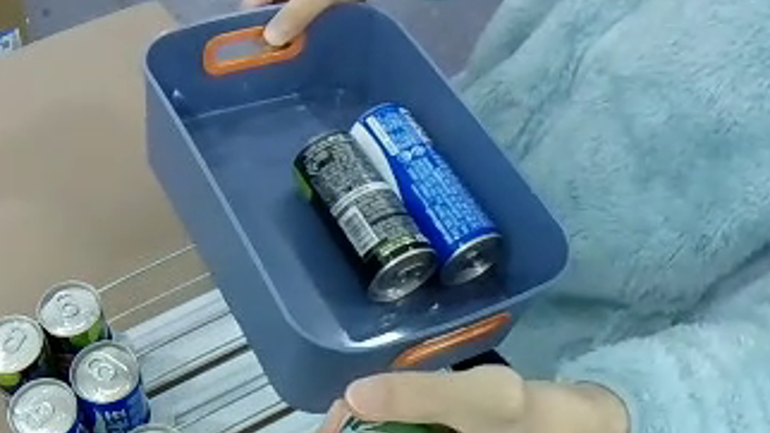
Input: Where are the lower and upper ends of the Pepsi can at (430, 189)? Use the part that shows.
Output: (487, 270) and (370, 109)
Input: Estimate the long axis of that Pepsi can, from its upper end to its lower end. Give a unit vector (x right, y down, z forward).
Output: (0.51, 0.75, -0.42)
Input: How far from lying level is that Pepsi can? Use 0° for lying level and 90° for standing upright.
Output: 3°
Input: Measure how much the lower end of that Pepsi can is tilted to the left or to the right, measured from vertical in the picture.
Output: 36° to the right
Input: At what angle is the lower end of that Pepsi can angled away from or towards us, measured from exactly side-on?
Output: 25° towards us
